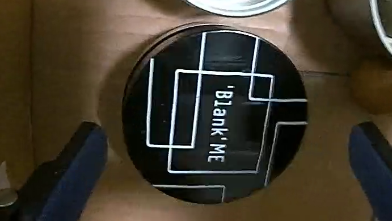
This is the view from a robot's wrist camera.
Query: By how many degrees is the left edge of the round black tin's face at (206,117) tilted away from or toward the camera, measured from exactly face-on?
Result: 7° toward.
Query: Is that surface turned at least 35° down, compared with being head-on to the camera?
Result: No.
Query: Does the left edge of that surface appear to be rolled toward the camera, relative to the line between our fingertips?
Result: Yes.
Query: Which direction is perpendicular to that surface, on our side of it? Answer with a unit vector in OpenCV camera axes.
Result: (0.09, 0.37, -0.92)
